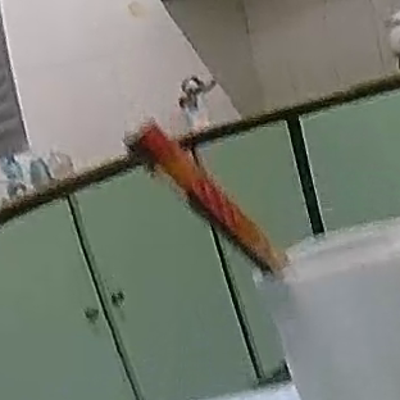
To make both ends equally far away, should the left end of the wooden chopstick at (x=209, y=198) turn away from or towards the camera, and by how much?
turn it away from the camera by 10°
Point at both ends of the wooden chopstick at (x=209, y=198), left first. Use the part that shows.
(x=137, y=128) and (x=282, y=270)
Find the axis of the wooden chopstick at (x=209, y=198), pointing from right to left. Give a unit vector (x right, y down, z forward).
(-0.71, -0.69, -0.17)
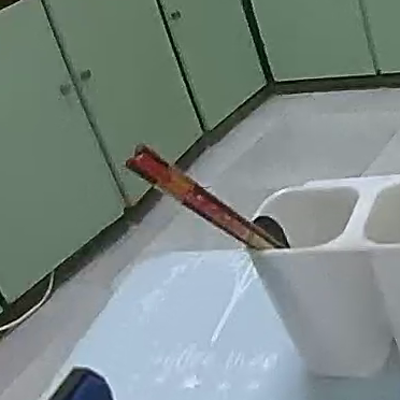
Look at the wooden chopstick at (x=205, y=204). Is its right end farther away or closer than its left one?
farther away
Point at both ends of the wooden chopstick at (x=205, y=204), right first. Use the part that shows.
(x=279, y=254) and (x=132, y=154)
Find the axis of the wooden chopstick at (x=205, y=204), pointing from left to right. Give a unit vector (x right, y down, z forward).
(0.73, 0.49, 0.47)
